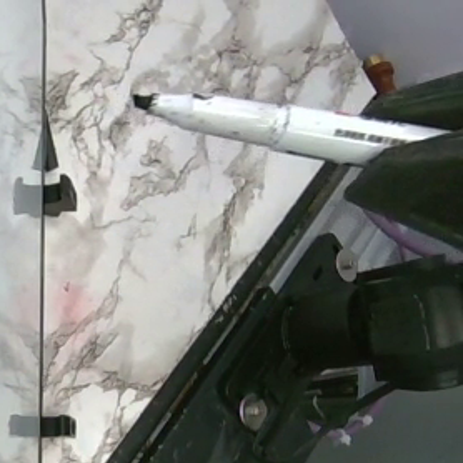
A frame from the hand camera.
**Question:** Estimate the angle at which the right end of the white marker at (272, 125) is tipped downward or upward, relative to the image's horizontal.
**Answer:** 10° down

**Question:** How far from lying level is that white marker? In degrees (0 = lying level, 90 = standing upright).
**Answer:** 30°

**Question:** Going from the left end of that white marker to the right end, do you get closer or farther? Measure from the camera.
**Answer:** Farther

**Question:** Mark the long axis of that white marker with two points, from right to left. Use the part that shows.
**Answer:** (434, 152) and (132, 101)

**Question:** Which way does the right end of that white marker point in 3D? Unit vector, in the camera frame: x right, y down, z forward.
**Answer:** x=0.94, y=0.23, z=0.25

